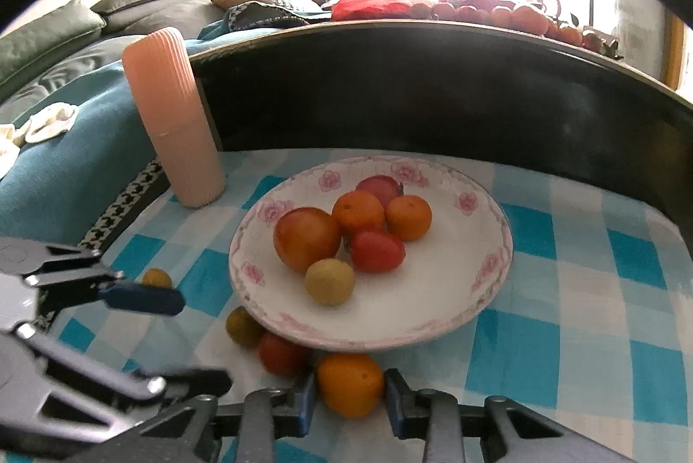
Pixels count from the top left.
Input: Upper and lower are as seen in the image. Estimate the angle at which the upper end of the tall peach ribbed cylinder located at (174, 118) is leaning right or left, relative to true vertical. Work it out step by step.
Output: Ends: upper (146, 35); lower (208, 203)
Axis, lower to upper (right, down, forward): [-0.09, -0.75, -0.65]
Up: [-0.14, -0.74, -0.66]
Result: Right by 3°
